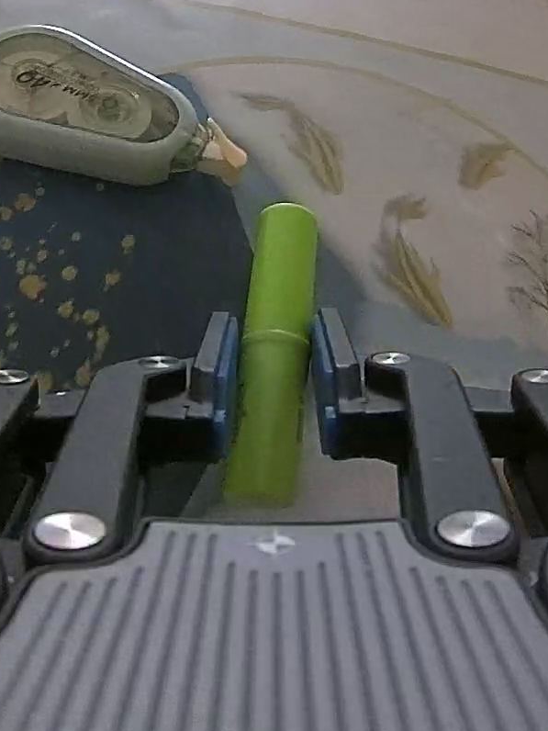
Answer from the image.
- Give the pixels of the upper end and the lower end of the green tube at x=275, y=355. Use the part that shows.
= x=290, y=203 and x=258, y=505
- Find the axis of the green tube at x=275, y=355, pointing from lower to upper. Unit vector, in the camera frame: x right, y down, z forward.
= (0.09, -0.83, 0.55)
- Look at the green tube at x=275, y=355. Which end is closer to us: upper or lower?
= Lower
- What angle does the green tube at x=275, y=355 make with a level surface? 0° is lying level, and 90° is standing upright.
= 9 degrees
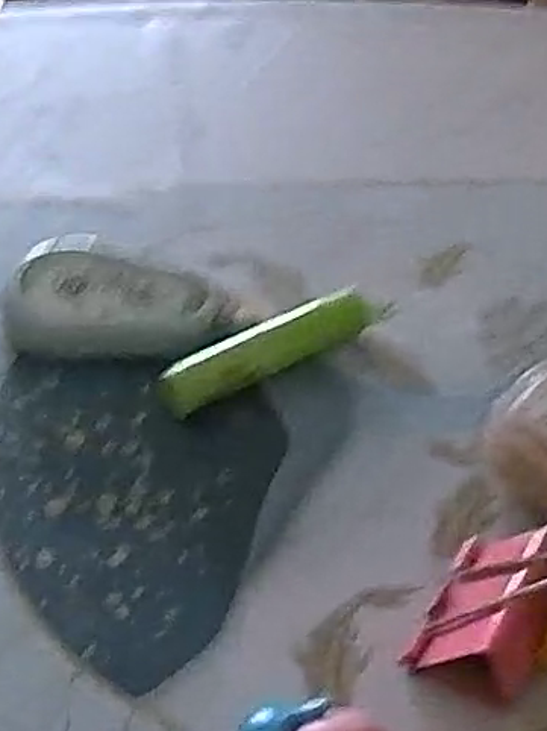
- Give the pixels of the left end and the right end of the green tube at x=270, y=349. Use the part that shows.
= x=161, y=399 and x=380, y=300
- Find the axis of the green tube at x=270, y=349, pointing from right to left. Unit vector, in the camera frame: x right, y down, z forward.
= (-0.80, 0.37, -0.47)
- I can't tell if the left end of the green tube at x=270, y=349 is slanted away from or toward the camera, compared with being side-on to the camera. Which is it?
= Toward
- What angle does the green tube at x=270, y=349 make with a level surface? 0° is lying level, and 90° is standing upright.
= 0 degrees
